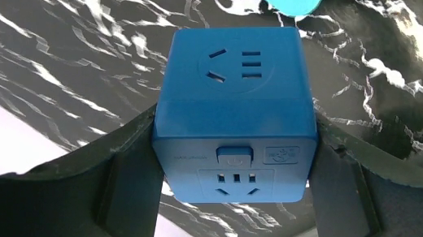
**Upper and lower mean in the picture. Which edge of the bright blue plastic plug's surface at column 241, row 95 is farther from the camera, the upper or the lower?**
Upper.

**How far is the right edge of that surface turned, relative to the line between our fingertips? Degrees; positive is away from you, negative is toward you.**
-4

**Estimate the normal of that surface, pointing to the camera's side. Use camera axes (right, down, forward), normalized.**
(-0.13, -0.50, -0.85)

